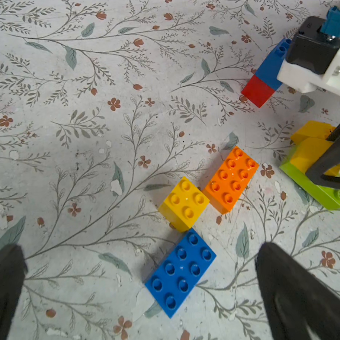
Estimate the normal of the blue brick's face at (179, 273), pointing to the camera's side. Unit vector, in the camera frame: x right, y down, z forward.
[0.14, -0.32, -0.94]
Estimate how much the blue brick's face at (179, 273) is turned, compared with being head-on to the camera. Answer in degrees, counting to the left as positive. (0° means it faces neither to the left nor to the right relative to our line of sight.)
-10
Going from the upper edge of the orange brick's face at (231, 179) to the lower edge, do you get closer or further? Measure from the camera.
closer
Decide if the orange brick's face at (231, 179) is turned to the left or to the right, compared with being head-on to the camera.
to the right
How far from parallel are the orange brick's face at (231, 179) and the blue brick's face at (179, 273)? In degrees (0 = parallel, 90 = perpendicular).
4°
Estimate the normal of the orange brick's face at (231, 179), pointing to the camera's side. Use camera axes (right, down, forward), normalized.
[0.10, -0.26, -0.96]
